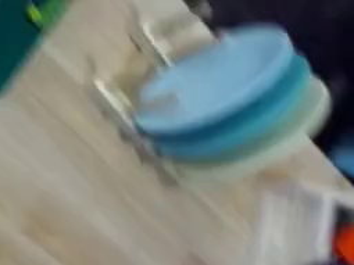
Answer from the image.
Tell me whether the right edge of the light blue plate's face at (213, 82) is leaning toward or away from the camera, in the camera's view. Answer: toward the camera
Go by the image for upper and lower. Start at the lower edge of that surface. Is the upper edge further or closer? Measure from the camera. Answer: further
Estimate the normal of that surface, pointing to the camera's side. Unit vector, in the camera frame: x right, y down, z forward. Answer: x=-0.34, y=-0.74, z=-0.58
